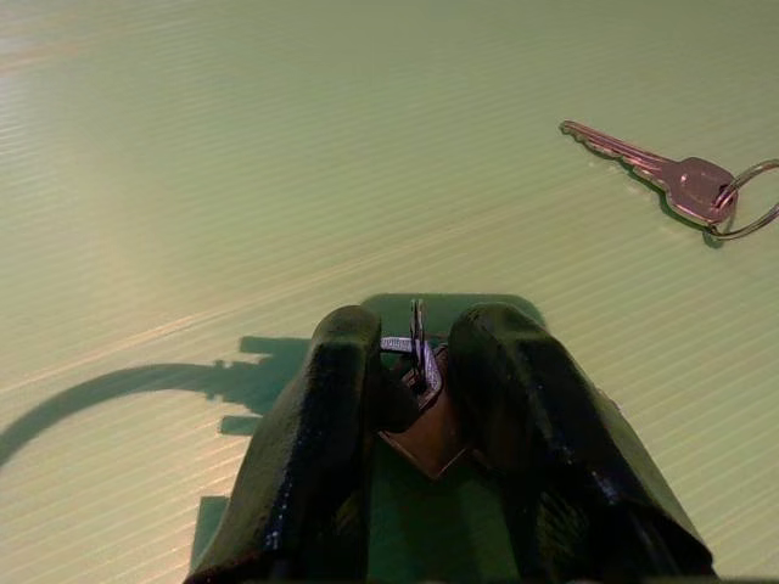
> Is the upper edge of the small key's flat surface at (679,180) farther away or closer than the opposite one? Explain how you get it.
Normal (right, down, forward): x=0.06, y=-0.49, z=-0.87
Result: Farther away.
